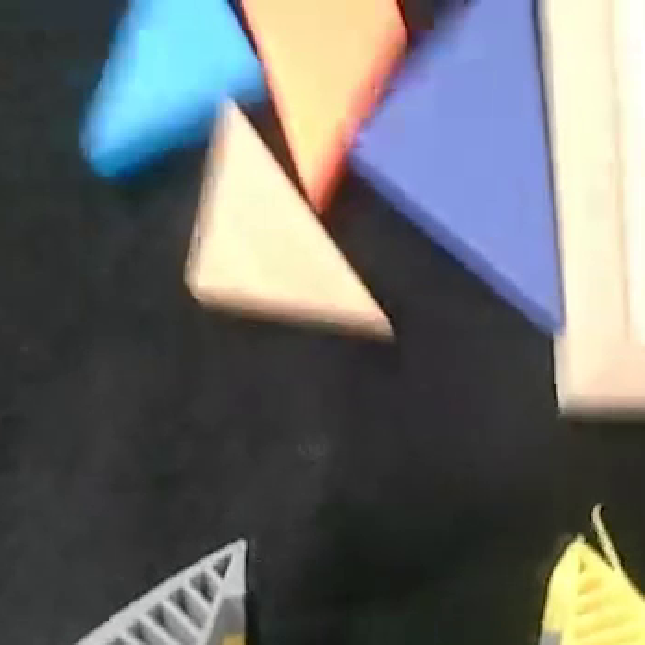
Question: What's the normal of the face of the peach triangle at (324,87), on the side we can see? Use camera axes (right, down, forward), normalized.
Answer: x=-0.01, y=-0.26, z=-0.97

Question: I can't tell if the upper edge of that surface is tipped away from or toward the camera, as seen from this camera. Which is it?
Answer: Away

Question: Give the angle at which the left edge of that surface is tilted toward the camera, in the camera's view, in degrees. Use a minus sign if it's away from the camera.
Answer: -1

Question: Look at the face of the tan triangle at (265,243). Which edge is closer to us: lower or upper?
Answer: Lower

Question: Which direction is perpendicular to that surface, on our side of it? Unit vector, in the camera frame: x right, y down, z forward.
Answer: x=-0.02, y=-0.24, z=-0.97

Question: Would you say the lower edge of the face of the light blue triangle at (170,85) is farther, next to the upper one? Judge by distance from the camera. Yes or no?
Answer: No

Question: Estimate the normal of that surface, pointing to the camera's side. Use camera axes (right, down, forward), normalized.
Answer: x=-0.02, y=-0.32, z=-0.95

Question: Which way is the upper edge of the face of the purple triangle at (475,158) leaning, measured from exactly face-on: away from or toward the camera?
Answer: Away

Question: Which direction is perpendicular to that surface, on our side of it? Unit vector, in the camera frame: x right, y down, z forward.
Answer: x=-0.02, y=-0.28, z=-0.96

